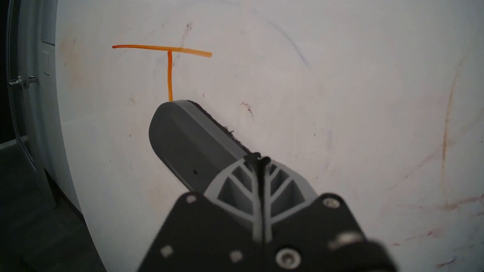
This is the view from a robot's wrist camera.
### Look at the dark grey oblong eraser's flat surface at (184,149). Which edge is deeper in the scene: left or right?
Left.

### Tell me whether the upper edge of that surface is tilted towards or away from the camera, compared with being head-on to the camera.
Towards.

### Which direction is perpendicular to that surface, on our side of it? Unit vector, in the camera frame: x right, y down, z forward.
x=-0.46, y=0.28, z=-0.84

